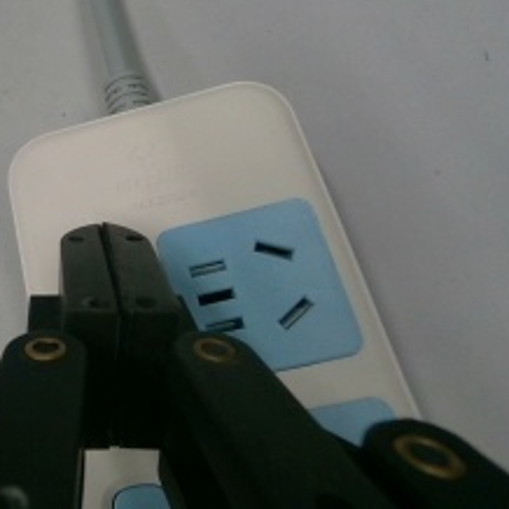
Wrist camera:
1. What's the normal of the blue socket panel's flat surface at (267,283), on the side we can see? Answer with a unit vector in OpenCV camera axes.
x=0.15, y=-0.27, z=-0.95
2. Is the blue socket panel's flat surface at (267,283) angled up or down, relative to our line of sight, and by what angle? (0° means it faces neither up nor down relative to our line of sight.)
13° up
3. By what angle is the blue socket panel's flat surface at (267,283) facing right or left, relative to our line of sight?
10° right
